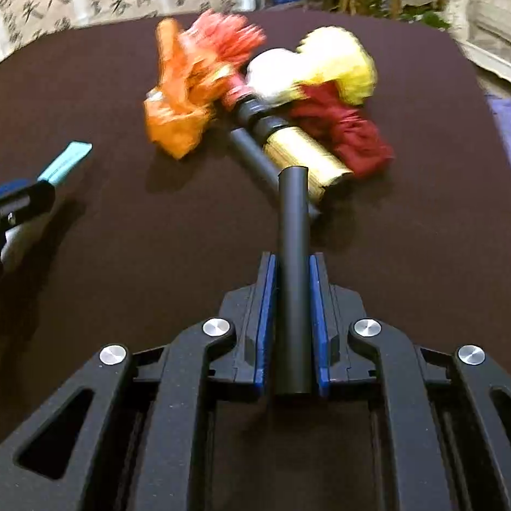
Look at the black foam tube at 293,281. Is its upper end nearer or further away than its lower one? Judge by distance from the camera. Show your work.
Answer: Ends: upper 294,166; lower 292,395
Axis, lower to upper (right, down, forward): x=0.07, y=-0.89, z=0.46
Result: further away
